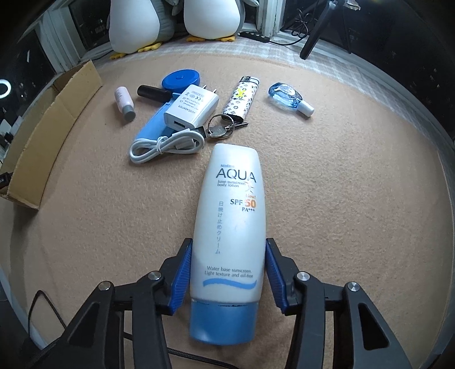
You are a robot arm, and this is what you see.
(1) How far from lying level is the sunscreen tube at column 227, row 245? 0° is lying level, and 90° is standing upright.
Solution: 2 deg
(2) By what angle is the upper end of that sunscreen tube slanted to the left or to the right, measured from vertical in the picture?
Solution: right by 5 deg
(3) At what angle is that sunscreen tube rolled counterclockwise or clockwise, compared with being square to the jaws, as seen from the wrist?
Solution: CW by 6 deg
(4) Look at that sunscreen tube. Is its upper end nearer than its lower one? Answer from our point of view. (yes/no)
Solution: no
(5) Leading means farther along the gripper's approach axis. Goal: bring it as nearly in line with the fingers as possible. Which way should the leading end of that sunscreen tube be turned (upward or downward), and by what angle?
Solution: turn it down by 53 deg
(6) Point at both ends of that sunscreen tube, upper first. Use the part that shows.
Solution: column 236, row 144 and column 218, row 344
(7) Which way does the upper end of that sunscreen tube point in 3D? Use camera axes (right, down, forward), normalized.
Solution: [0.09, -0.89, 0.44]
